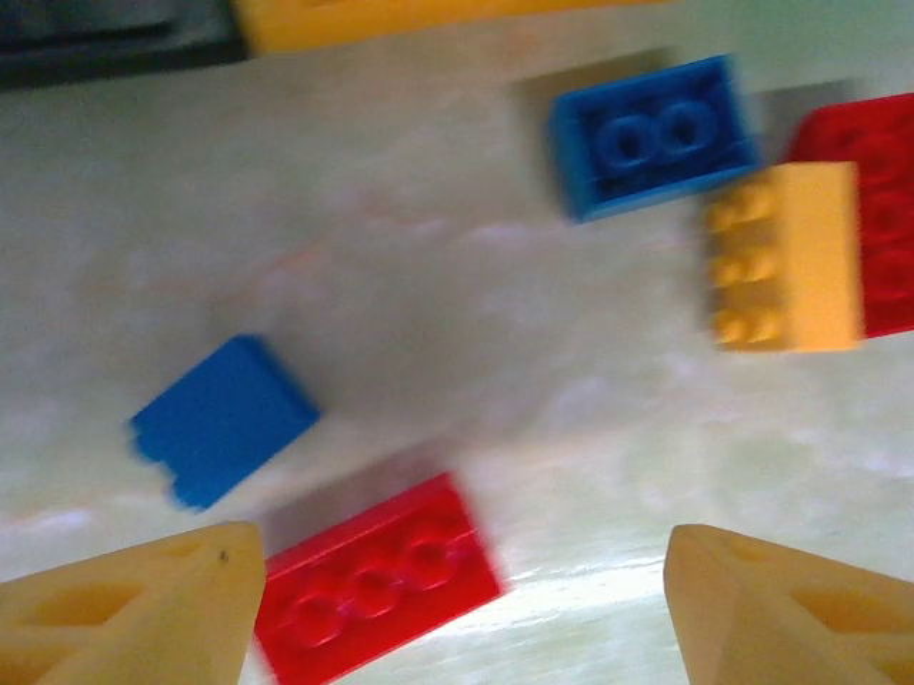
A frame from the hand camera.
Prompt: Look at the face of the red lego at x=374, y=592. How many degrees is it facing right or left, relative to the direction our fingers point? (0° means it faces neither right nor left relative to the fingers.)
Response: 2° right

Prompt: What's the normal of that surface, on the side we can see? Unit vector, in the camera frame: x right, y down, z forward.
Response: [0.02, -0.07, -1.00]

